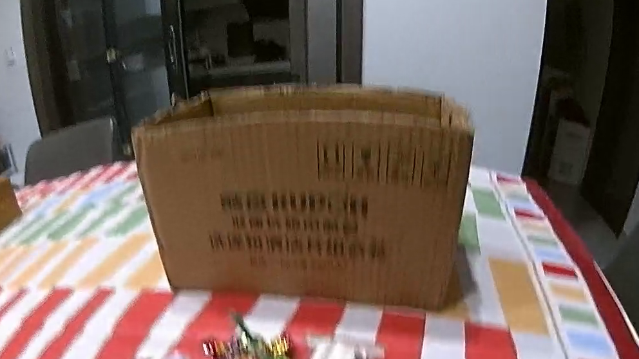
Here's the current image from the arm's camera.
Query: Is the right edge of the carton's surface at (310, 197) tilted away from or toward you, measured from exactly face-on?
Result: toward
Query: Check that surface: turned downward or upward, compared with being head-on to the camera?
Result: down
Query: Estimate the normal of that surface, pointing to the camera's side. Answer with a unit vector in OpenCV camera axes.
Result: [-0.19, 0.38, -0.91]
